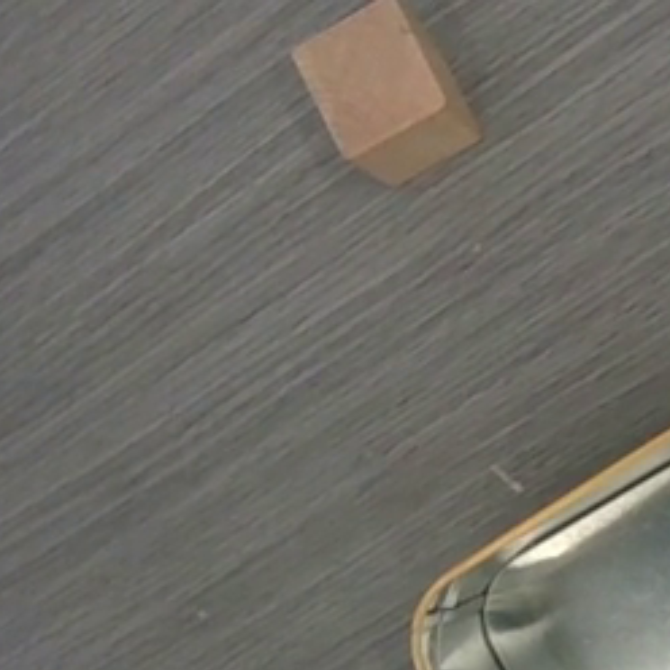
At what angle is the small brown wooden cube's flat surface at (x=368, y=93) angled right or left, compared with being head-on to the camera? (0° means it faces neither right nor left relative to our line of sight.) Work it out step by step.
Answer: Normal (right, down, forward): x=-0.42, y=-0.10, z=-0.90
Result: left by 23°
